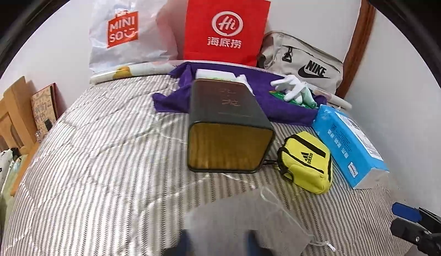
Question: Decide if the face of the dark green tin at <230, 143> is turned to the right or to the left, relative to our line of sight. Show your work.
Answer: Normal (right, down, forward): [0.11, 0.57, -0.81]
Result: to the right

